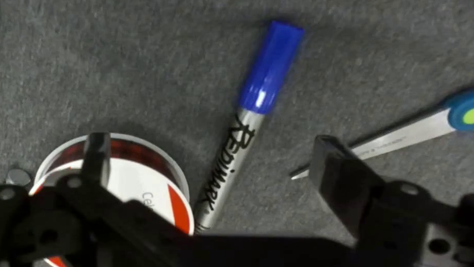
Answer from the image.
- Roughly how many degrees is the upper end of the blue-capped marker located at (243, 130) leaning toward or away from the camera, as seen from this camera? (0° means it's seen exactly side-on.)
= 29° toward
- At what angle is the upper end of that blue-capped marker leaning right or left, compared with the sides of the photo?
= 24° right
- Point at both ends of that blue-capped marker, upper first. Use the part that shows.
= (290, 25) and (198, 232)
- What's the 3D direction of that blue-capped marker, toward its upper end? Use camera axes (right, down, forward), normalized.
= x=0.35, y=-0.81, z=-0.46
